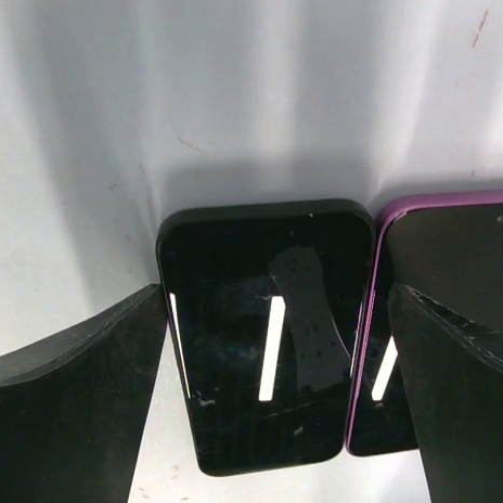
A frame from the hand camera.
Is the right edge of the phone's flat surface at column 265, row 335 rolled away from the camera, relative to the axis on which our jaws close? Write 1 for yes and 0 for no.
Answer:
1
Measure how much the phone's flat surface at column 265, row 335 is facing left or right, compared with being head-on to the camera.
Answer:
Right by 9°.
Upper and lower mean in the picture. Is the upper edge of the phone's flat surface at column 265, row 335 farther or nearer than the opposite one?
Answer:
Nearer.
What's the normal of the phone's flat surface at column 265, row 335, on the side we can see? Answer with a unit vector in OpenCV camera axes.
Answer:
[0.08, 0.52, -0.85]
